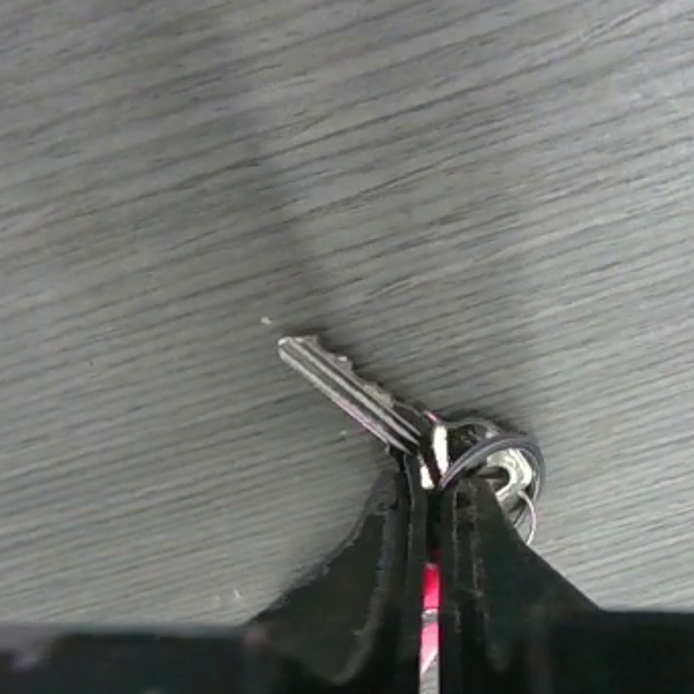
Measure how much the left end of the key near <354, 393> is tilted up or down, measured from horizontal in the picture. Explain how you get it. Ends: left <281, 338>; right <426, 447>
Result: 37° up
